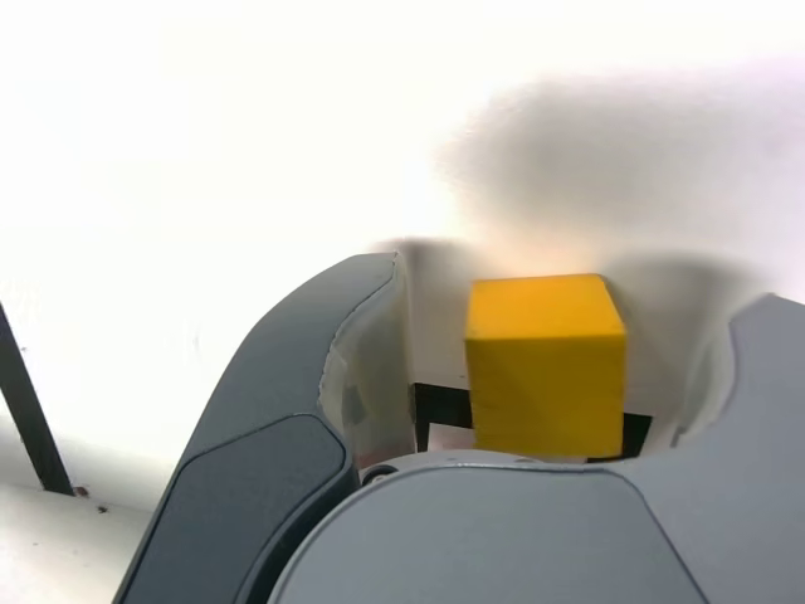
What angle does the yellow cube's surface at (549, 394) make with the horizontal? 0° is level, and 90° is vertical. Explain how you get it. Normal (right, down, forward): x=-0.15, y=0.40, z=-0.91
Up: x=-0.18, y=0.44, z=-0.88
Result: 3°
